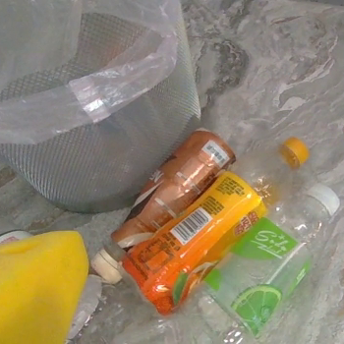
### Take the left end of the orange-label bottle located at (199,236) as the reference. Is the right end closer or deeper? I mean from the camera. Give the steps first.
Ends: right (250,187); left (141,292)
Axis, left to right (right, down, forward): x=0.75, y=-0.63, z=0.19
Result: deeper

